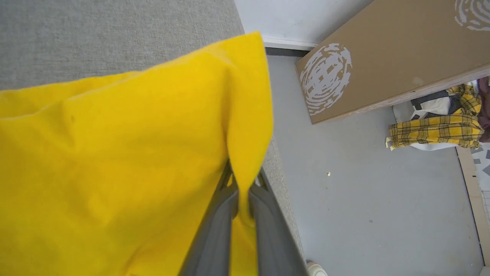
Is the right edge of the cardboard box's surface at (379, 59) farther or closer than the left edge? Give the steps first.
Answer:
Normal (right, down, forward): x=-0.86, y=0.17, z=-0.48
Result: Closer.
